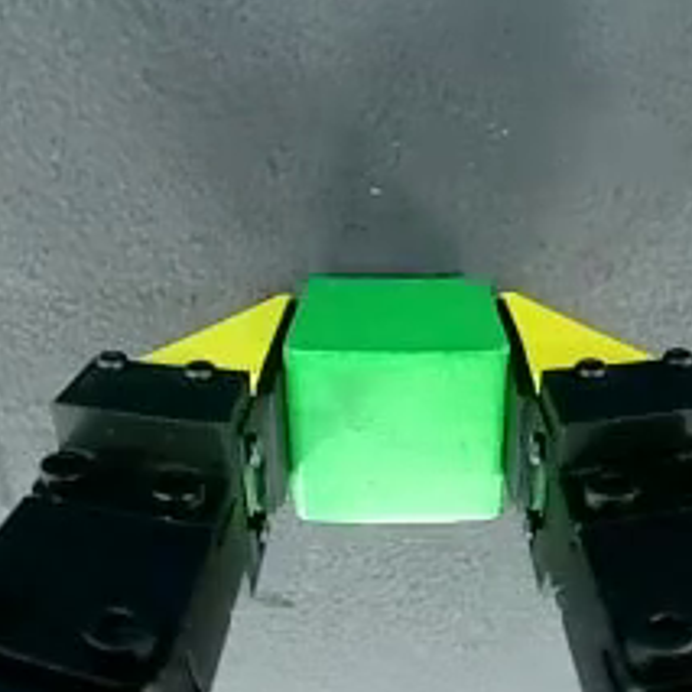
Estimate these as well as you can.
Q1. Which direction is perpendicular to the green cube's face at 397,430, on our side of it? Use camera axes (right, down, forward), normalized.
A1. x=-0.07, y=0.50, z=-0.86

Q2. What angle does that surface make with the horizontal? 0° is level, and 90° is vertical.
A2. 4 degrees

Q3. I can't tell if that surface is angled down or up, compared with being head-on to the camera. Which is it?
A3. down

